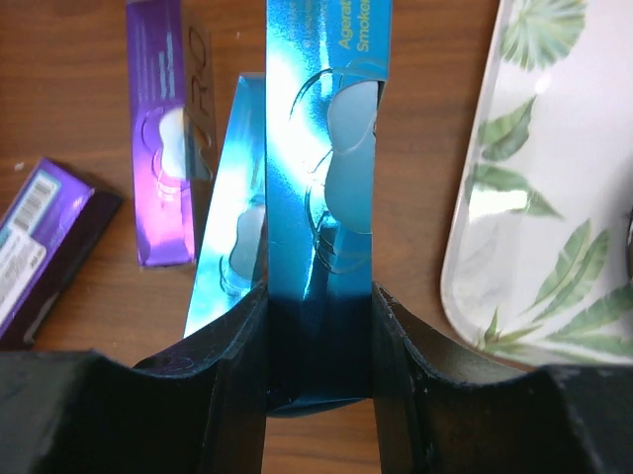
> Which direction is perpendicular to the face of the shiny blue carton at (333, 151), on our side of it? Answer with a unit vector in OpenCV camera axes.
(0.00, 0.08, -1.00)
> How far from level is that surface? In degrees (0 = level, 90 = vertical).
12 deg
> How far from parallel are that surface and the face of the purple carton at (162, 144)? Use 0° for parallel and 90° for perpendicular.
11 deg
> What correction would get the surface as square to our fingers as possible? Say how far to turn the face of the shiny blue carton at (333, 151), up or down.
turn it down by 45 deg
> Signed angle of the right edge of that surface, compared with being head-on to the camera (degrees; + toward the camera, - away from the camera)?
-3
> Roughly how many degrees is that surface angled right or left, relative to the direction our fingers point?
right by 2 deg
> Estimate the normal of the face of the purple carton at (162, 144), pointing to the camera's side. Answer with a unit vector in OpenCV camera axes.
(-0.09, -0.09, -0.99)
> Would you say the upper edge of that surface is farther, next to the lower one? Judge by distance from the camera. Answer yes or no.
yes
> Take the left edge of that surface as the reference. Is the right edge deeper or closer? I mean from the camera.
closer
